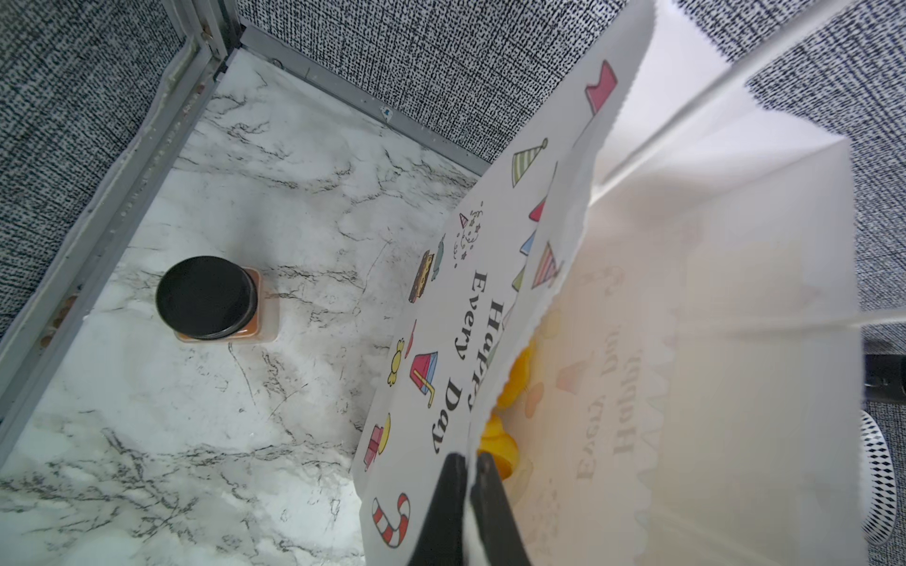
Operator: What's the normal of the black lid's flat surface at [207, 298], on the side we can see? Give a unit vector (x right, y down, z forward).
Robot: x=0.37, y=-0.13, z=-0.92
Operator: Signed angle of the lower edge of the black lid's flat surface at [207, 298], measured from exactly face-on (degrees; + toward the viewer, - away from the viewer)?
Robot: 5
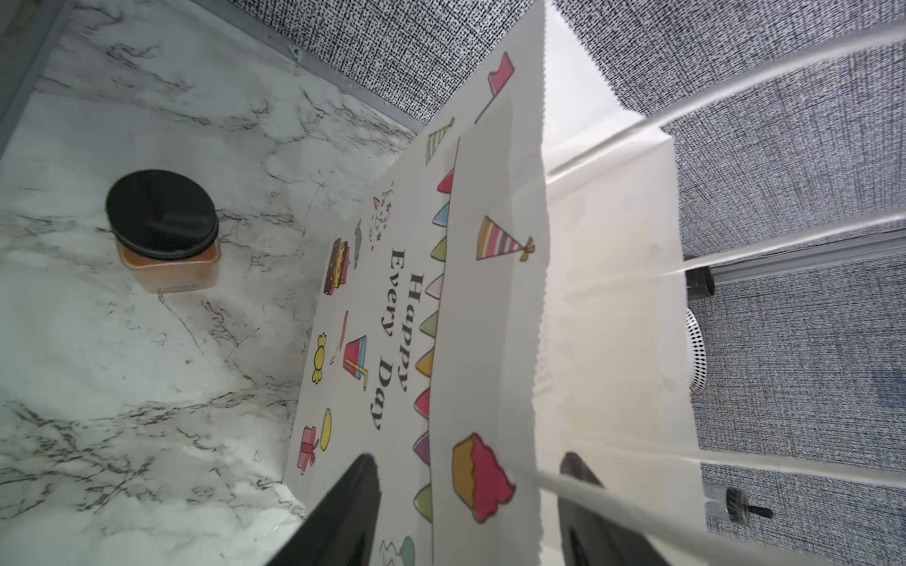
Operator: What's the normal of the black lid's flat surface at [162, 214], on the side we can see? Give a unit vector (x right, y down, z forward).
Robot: x=0.61, y=-0.13, z=-0.78
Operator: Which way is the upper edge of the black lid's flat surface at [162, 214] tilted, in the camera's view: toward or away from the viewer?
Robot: Away
